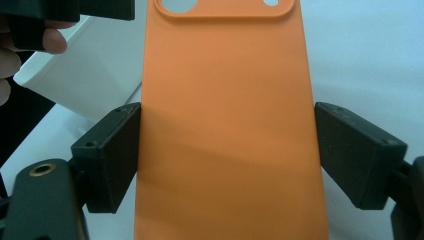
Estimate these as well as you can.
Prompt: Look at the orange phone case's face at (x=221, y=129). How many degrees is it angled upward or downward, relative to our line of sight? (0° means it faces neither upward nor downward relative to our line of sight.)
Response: 8 degrees up

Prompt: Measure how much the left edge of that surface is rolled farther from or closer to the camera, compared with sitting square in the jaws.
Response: 2 degrees farther

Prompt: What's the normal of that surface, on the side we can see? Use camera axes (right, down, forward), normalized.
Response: (-0.02, -0.18, -0.98)

